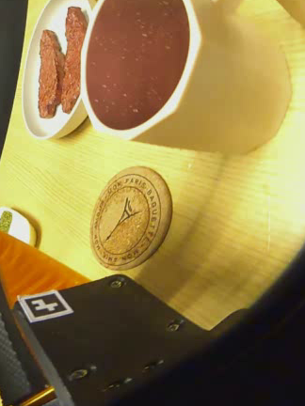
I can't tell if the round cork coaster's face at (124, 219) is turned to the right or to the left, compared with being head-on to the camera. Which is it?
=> to the left
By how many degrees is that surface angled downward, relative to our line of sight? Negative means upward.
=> -1
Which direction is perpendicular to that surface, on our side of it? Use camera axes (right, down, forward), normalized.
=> [-0.64, -0.02, -0.76]
